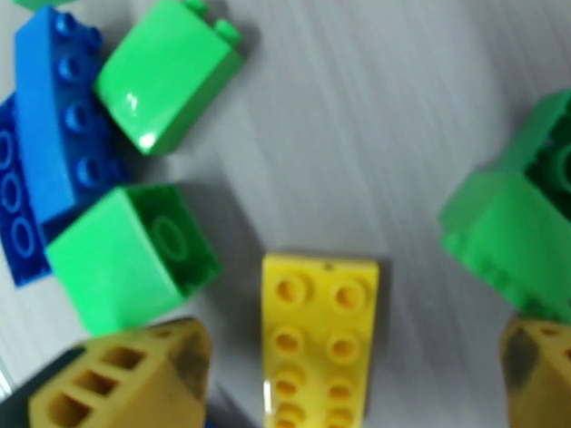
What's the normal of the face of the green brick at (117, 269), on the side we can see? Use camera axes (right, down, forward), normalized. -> x=-0.16, y=0.14, z=-0.98
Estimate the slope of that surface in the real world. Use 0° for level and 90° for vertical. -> 0°
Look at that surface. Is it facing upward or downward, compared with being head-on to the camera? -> down
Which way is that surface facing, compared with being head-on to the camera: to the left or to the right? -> left
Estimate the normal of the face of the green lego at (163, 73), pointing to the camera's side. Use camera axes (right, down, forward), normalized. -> x=-0.13, y=0.12, z=-0.98
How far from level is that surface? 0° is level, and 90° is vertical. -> 2°
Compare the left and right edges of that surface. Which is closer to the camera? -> right
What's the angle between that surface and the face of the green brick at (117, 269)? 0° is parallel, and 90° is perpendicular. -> 2°
